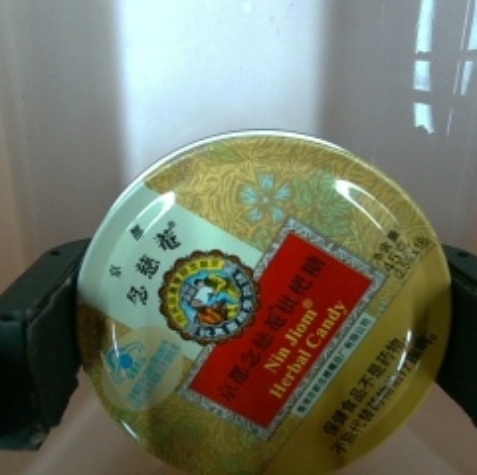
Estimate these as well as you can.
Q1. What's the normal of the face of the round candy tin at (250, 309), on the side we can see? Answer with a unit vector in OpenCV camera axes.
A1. [0.07, 0.23, -0.97]

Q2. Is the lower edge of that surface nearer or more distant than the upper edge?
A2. More distant

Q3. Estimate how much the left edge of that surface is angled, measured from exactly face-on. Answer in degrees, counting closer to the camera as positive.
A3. 6

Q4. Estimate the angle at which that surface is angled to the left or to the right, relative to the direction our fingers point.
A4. 0°

